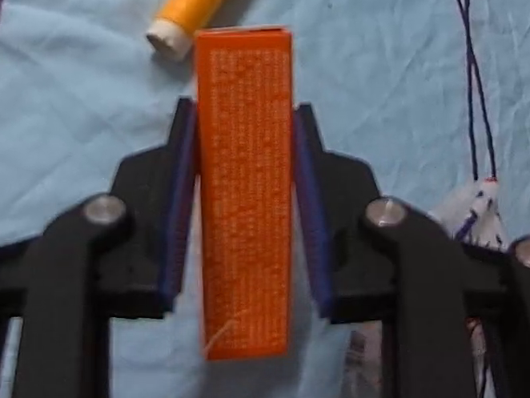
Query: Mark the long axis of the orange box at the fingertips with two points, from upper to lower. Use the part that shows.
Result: (246, 28) and (244, 359)
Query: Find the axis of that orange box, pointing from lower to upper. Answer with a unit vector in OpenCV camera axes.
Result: x=0.01, y=-0.92, z=-0.38
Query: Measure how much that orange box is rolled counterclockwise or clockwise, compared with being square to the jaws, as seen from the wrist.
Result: 0°
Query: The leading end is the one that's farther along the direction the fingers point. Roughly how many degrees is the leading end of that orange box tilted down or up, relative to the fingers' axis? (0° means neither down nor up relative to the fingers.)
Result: 75° up
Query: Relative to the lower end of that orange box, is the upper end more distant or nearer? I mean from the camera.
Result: nearer
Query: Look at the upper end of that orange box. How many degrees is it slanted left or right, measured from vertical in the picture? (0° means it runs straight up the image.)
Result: 0°
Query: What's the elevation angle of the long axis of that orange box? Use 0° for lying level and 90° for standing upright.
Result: 28°
